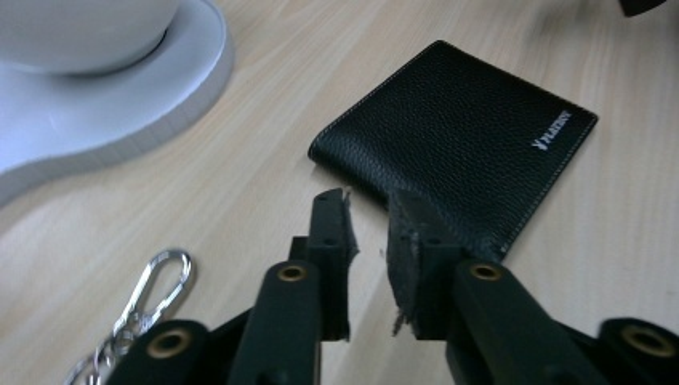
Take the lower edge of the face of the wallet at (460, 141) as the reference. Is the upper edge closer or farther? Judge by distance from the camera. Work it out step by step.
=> Normal (right, down, forward): x=-0.04, y=-0.53, z=-0.85
Result: Farther
